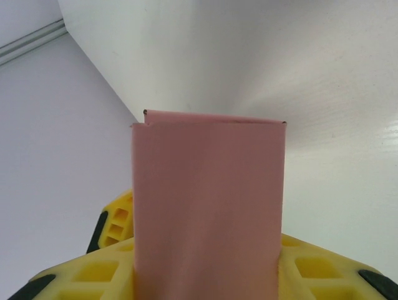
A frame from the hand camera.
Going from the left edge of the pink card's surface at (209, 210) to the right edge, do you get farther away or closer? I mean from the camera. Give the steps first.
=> Normal (right, down, forward): [0.10, 0.09, -0.99]
Result: farther away
